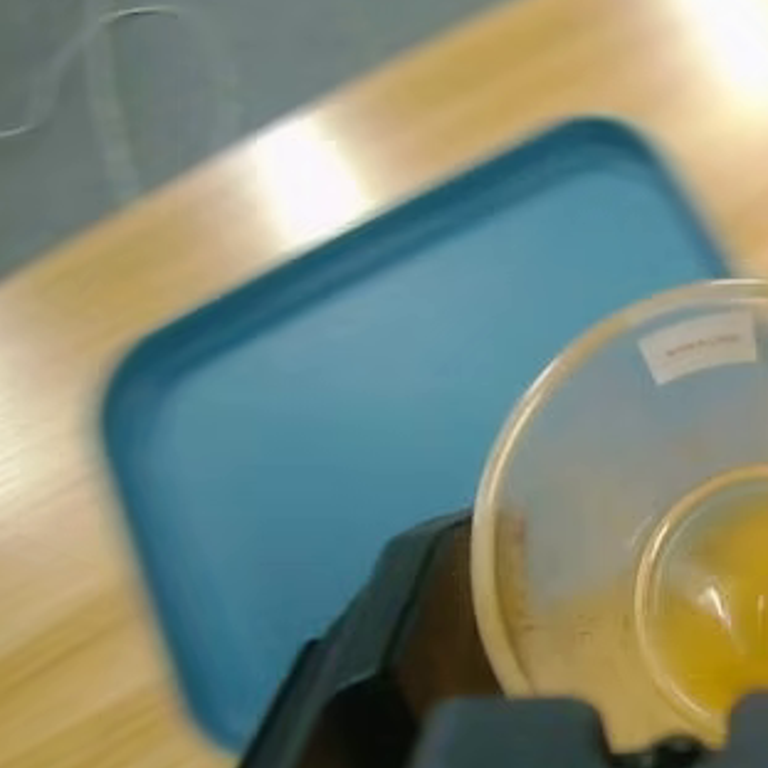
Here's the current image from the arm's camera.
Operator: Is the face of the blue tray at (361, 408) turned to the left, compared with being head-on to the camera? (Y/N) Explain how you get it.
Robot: Normal (right, down, forward): (-0.50, -0.36, -0.79)
Result: Y
